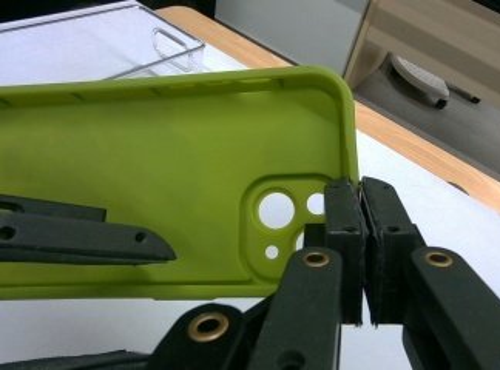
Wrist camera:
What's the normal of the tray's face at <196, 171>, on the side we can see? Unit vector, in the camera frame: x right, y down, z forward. x=-0.30, y=-0.17, z=-0.94
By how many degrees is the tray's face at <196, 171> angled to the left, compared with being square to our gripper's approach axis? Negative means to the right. 6
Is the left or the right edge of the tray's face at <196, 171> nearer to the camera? right
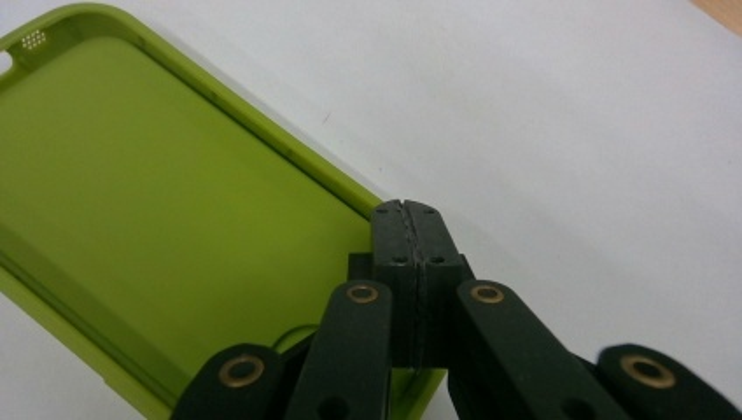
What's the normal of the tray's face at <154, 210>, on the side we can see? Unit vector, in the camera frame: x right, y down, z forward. x=0.20, y=-0.32, z=-0.92
